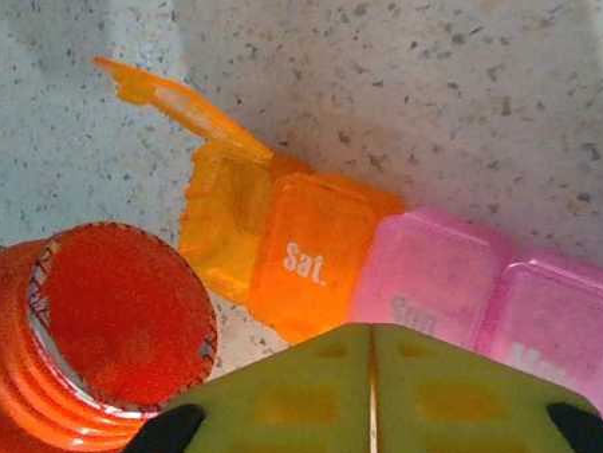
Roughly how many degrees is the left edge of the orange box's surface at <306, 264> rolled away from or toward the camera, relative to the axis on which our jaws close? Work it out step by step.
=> Normal (right, down, forward): (-0.45, 0.07, -0.89)
Line between the fingertips: (0.99, 0.00, -0.13)
Result: 20° away
